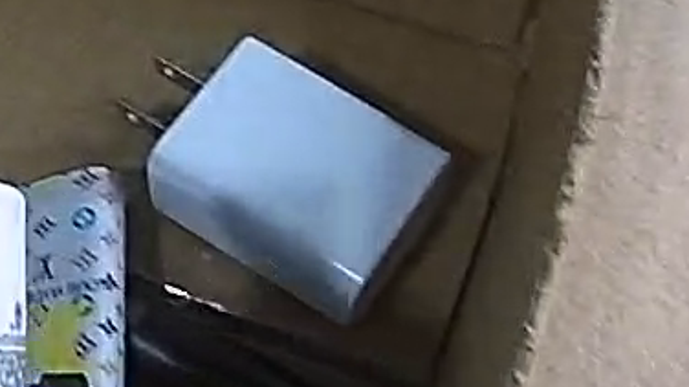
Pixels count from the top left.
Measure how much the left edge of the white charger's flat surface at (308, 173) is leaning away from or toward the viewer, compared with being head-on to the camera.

Toward the viewer by 4°

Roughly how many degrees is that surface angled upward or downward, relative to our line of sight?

Upward by 29°

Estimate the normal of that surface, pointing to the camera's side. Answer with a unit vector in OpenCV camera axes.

x=0.08, y=-0.46, z=-0.88

